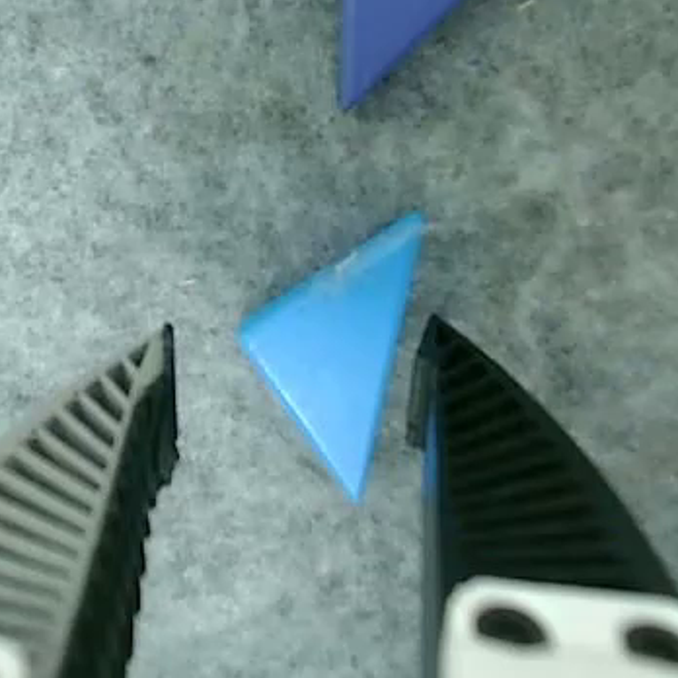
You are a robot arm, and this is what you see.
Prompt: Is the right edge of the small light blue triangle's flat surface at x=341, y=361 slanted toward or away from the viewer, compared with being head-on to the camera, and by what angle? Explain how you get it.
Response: Normal (right, down, forward): x=0.03, y=0.32, z=-0.95
Result: 2 degrees away from the viewer

